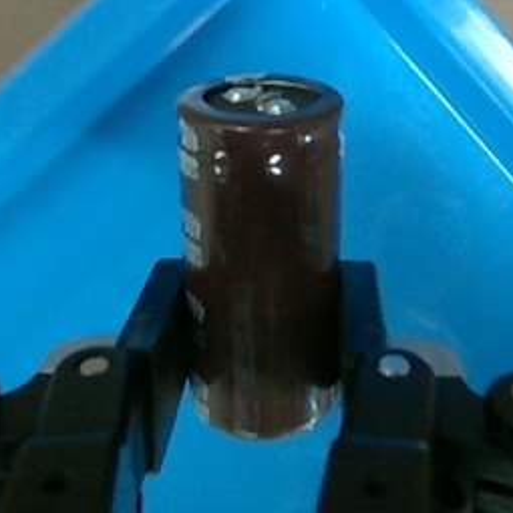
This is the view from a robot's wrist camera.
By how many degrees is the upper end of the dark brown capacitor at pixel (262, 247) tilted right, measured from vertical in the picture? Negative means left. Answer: -3
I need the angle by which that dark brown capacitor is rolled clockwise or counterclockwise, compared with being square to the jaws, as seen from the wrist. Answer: counterclockwise by 1°
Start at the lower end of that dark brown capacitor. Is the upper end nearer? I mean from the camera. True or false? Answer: true
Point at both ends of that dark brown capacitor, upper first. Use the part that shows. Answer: (252, 75) and (273, 437)
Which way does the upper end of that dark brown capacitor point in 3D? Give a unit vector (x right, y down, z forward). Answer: [-0.06, -0.89, -0.44]
